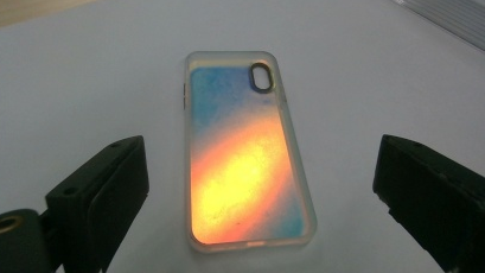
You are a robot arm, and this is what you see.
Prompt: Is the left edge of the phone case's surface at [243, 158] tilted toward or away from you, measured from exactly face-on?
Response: Toward me.

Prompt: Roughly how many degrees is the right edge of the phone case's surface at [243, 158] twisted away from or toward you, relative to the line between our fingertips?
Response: Away from me by 7°.

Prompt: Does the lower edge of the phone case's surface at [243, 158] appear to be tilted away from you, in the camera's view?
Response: No.

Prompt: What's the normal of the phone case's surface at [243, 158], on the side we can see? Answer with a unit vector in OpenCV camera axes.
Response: x=0.15, y=-0.48, z=-0.86

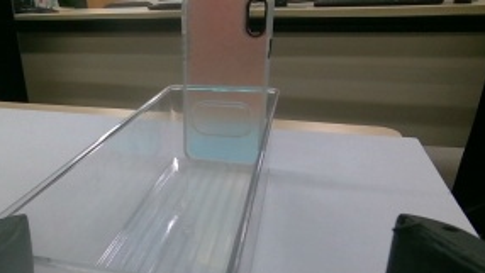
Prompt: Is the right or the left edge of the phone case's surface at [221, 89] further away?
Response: The left edge.

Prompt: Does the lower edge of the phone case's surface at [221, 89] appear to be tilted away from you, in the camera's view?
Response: Yes.

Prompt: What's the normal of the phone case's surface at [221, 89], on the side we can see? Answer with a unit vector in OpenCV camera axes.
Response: x=-0.15, y=0.34, z=-0.93

